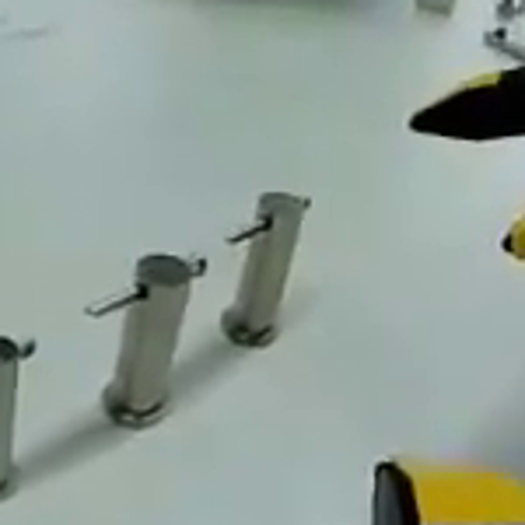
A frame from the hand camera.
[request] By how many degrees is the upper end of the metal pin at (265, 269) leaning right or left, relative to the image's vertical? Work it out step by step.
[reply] Ends: upper (284, 192); lower (243, 345)
Result: right by 15 deg
